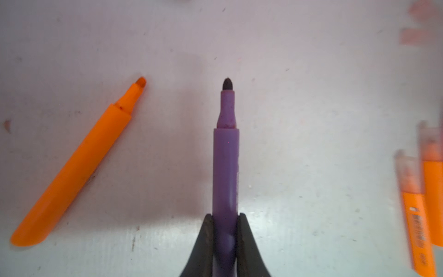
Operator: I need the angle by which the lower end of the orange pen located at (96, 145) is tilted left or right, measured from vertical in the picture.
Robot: 36 deg left.
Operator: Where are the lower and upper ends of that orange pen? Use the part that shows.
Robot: (21, 246) and (144, 79)
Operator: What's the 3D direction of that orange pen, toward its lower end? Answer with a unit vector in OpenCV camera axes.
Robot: x=-0.56, y=0.83, z=-0.10
